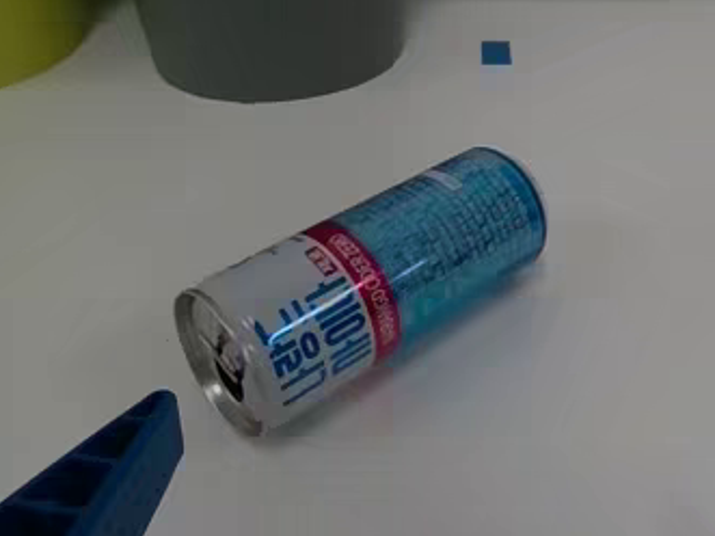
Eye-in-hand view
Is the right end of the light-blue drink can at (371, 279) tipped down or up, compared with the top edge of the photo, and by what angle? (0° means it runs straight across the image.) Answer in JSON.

{"direction": "up", "degrees": 31}

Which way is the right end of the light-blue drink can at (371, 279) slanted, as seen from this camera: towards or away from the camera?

away

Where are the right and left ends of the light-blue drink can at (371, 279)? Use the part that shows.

(533, 182) and (197, 383)

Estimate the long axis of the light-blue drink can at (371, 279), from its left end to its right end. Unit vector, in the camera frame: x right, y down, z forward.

(0.76, -0.44, 0.48)

